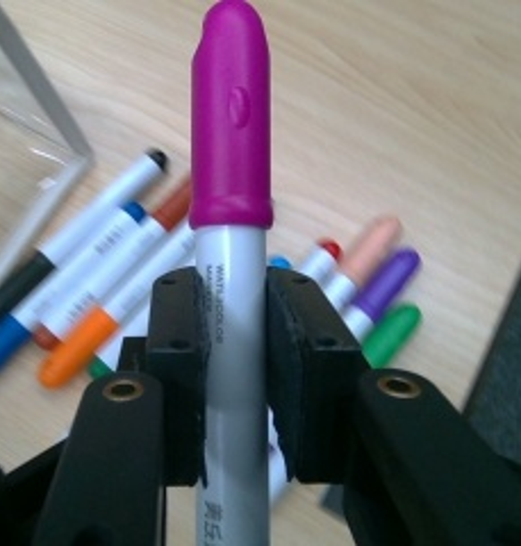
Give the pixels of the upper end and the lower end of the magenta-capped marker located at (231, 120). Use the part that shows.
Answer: (235, 0) and (227, 226)
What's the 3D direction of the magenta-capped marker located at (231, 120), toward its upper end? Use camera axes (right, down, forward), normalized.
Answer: (0.03, -1.00, 0.05)
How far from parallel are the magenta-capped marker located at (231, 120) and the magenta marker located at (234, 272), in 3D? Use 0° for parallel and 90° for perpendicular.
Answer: 4°
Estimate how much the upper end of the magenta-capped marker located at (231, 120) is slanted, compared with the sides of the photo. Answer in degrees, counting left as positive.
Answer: -2
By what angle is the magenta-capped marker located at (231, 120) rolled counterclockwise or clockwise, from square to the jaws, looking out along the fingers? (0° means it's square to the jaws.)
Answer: 2° clockwise
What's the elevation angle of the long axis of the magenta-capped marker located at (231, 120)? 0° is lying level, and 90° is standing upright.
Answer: 16°
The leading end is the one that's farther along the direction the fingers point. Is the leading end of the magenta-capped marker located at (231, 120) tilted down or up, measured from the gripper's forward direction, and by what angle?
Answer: 69° up
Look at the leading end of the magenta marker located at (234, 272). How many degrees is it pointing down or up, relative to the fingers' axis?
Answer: 67° up
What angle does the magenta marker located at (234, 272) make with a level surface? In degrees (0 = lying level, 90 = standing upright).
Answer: 13°
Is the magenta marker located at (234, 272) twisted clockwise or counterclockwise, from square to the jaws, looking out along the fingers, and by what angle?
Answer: 1° counterclockwise
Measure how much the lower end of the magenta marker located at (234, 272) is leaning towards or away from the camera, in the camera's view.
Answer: 7° towards the camera
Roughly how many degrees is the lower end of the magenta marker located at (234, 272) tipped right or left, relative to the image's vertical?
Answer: 1° right
